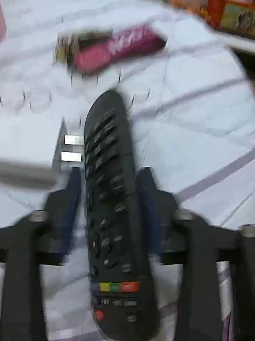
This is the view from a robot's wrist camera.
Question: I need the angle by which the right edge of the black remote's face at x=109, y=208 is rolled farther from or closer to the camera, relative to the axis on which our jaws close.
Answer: Closer by 46 deg

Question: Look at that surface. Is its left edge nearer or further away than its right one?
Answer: Further away

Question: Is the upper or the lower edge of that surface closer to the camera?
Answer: Lower

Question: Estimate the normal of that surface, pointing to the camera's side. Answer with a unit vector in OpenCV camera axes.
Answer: [-0.67, -0.28, -0.69]

